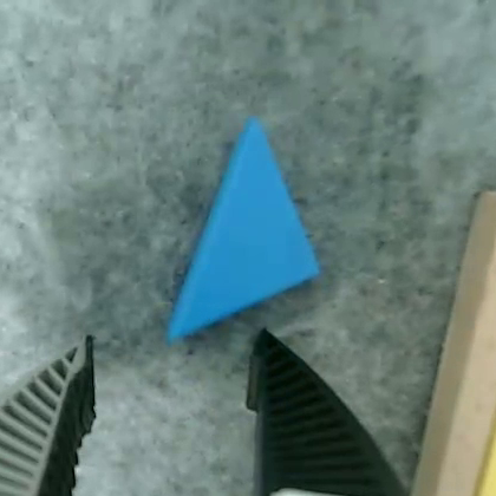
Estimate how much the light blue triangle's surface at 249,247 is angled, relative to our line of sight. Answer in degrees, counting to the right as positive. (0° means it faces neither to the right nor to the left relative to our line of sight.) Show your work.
Normal (right, down, forward): [0.17, 0.17, -0.97]
Result: 10
